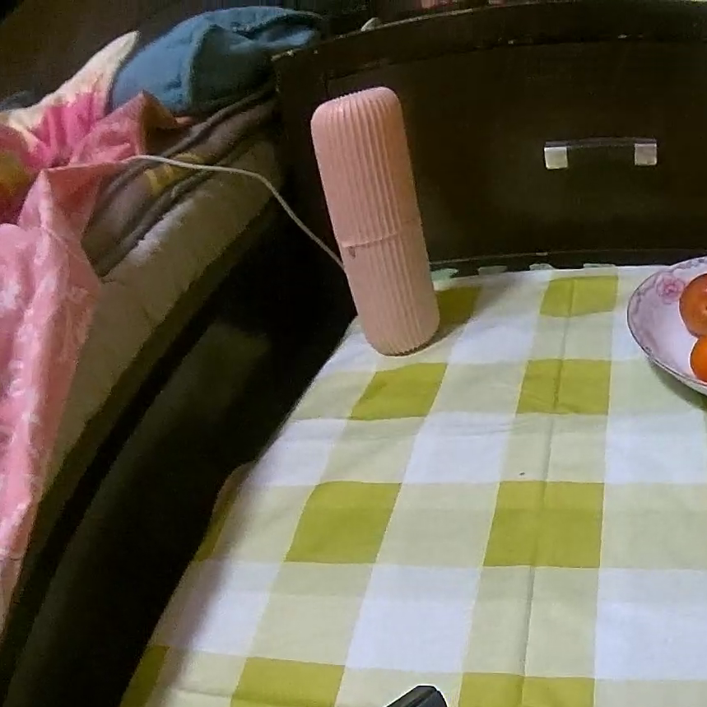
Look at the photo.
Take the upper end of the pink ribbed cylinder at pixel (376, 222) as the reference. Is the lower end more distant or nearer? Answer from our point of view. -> more distant
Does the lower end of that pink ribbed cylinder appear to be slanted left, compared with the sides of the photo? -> no
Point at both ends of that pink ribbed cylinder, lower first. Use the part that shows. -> (405, 353) and (355, 92)
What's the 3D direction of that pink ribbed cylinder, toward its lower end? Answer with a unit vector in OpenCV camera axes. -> (0.28, 0.84, 0.47)
